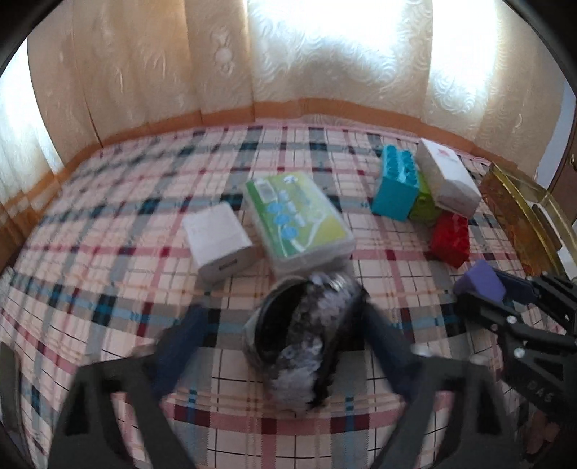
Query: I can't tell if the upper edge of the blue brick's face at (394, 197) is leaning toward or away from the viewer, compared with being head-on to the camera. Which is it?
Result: Toward the viewer.
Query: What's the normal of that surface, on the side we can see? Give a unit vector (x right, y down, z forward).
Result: x=-0.37, y=0.67, z=-0.65
